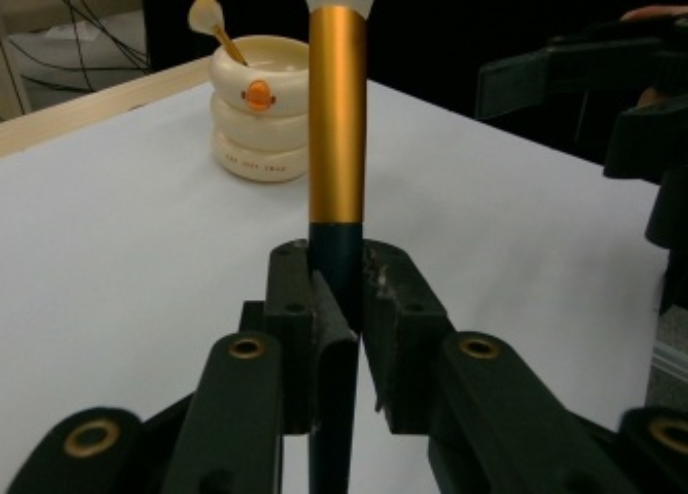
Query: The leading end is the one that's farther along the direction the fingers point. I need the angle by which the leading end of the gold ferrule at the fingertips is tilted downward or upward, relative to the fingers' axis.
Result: up by 75°
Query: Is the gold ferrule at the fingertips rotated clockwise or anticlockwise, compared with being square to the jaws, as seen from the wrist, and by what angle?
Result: clockwise by 1°
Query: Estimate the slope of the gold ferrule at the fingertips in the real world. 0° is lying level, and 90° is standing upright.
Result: 48°
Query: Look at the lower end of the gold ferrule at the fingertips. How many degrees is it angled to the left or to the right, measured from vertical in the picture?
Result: left by 1°
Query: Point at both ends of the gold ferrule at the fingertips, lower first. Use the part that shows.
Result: (335, 221) and (338, 6)
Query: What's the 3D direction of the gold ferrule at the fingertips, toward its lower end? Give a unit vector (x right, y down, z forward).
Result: [-0.01, 1.00, 0.04]
